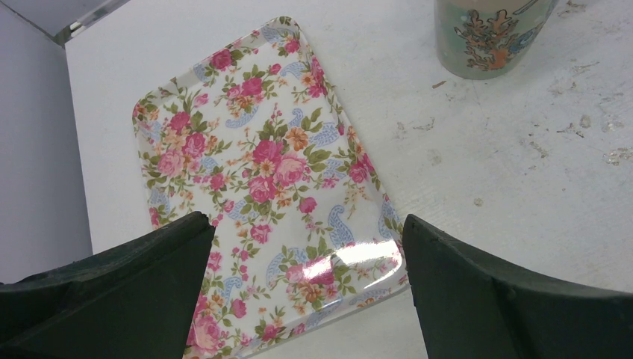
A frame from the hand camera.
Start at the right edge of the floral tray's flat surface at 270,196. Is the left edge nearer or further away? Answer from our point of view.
further away
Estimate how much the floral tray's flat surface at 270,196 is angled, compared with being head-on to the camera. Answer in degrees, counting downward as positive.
-15
